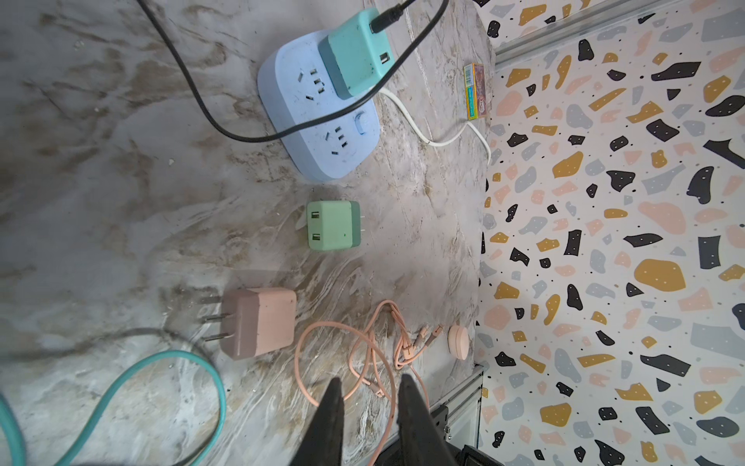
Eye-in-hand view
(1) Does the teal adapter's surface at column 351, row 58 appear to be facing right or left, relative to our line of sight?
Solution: Left.
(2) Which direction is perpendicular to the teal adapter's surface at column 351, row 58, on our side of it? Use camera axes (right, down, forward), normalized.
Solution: x=-0.51, y=0.60, z=-0.62
